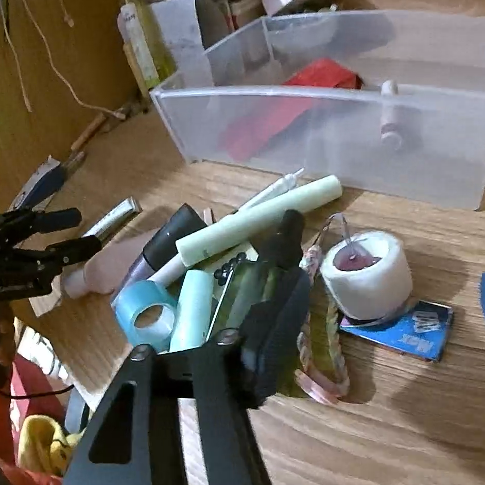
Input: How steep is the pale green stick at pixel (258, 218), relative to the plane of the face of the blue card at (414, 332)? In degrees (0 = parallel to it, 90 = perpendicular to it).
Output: 10 degrees
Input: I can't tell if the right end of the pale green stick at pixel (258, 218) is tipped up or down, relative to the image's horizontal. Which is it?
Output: up
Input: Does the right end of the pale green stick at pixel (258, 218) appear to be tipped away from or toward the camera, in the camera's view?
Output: away
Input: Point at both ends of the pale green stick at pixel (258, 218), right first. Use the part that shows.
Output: (339, 180) and (180, 257)
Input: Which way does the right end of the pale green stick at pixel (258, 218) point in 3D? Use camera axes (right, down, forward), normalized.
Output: x=0.89, y=-0.44, z=0.10
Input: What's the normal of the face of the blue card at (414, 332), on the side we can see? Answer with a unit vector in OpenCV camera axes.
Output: x=-0.40, y=-0.58, z=-0.71
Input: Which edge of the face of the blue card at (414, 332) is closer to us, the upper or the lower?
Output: lower
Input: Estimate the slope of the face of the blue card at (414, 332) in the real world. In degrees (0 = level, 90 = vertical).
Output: 1 degree
